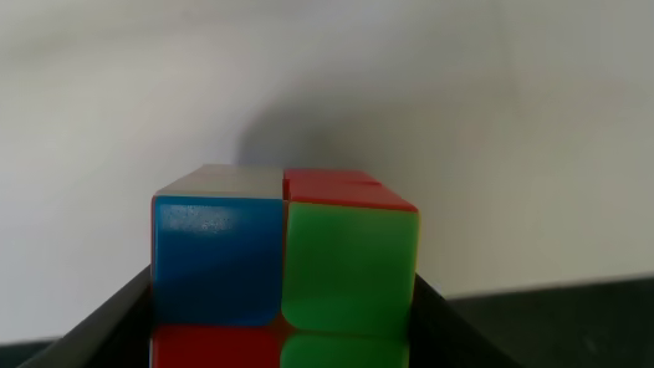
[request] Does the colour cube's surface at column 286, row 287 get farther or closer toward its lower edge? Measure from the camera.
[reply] farther
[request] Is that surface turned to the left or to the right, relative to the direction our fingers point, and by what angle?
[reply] 0 degrees
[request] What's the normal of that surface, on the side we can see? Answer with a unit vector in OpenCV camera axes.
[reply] x=0.10, y=0.17, z=-0.98
